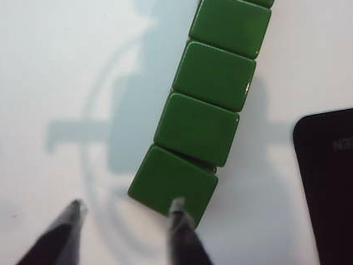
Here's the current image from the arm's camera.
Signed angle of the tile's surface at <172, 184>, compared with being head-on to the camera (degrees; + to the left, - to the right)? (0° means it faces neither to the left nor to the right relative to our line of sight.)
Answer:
-1
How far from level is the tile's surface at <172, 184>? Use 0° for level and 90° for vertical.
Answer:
1 degree
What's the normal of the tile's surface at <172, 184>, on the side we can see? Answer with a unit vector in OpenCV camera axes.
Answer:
(0.03, 0.05, -1.00)
